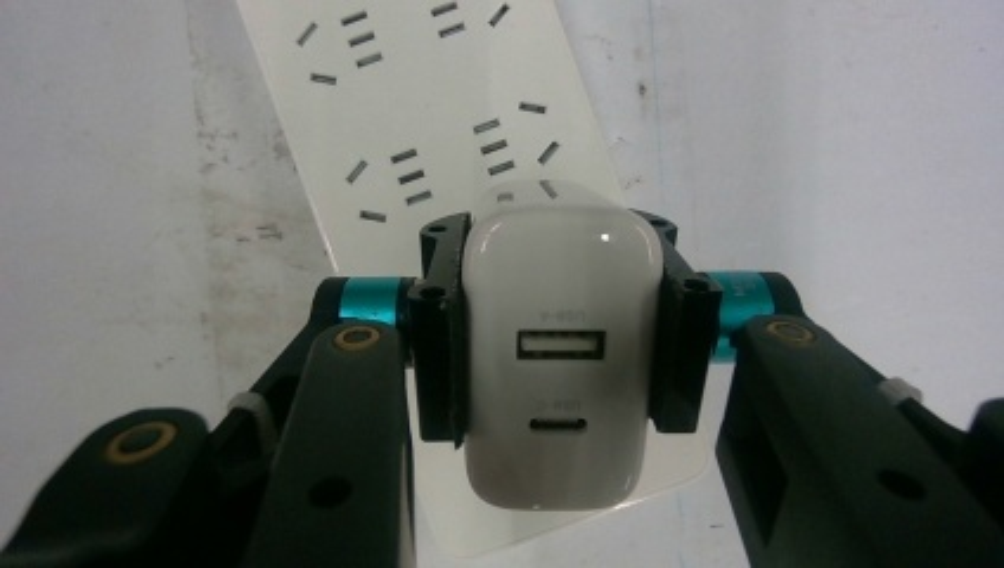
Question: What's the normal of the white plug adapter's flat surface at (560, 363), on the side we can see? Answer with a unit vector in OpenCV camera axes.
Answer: (-0.01, 0.25, -0.97)

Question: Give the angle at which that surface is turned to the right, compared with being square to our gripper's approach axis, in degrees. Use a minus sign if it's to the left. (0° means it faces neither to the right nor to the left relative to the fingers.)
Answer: -1

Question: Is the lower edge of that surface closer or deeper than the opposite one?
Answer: Deeper.

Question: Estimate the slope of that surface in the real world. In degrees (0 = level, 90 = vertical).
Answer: 13°.

